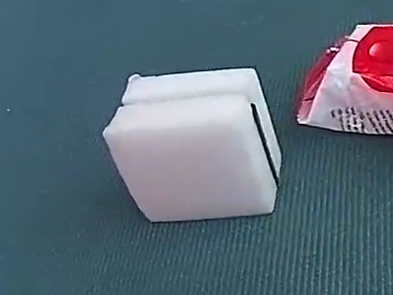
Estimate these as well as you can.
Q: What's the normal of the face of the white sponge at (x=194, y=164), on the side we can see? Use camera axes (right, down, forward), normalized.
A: (-0.22, 0.50, -0.84)
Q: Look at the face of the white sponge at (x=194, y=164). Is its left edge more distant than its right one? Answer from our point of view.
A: Yes.
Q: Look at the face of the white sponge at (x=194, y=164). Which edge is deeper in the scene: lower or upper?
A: The lower edge.
